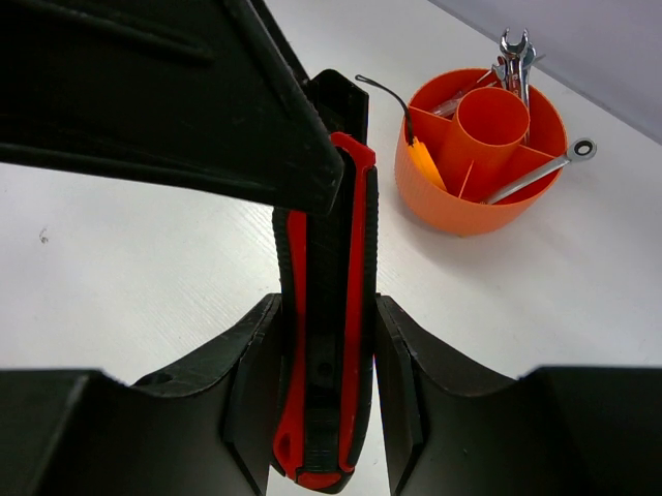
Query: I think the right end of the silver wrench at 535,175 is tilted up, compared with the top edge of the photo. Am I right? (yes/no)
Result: Yes.
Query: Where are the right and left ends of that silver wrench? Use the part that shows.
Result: 594,143 and 483,204
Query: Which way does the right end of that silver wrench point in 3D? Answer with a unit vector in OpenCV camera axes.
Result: x=0.75, y=-0.46, z=-0.48
